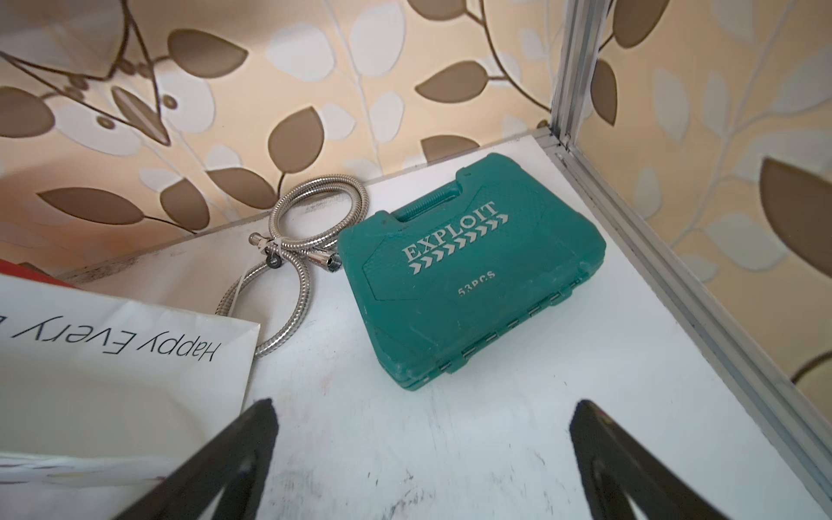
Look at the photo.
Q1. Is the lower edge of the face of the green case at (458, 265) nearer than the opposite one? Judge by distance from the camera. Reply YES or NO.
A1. YES

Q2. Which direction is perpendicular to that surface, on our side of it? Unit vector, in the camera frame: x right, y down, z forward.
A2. x=-0.16, y=-0.57, z=-0.81

